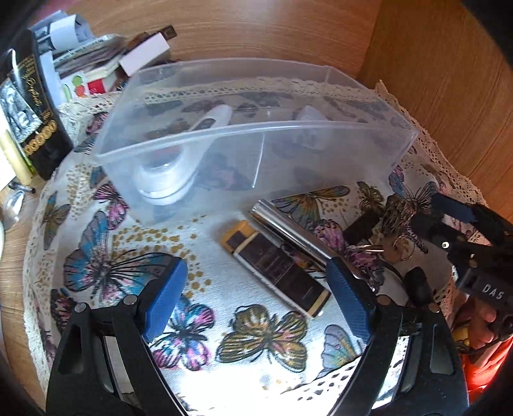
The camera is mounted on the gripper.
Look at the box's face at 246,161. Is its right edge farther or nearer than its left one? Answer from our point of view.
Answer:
Farther
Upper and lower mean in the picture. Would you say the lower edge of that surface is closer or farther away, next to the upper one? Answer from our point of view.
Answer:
Farther away
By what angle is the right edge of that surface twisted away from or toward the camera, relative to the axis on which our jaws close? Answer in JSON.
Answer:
{"direction": "away", "degrees": 18}
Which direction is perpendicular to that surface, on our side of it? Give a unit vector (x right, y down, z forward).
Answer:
x=0.32, y=0.84, z=-0.44
